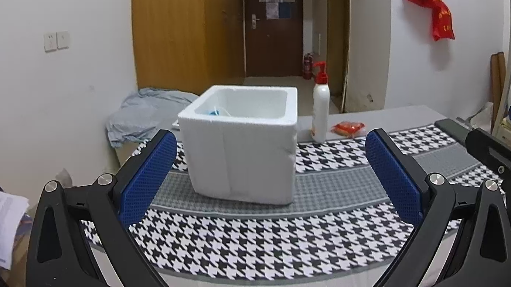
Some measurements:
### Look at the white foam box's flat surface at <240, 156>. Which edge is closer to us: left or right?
Right.

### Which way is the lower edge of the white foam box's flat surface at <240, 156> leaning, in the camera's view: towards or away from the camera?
Away.

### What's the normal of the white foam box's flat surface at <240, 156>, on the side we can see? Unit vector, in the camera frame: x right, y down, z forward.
[-0.16, 0.51, -0.84]

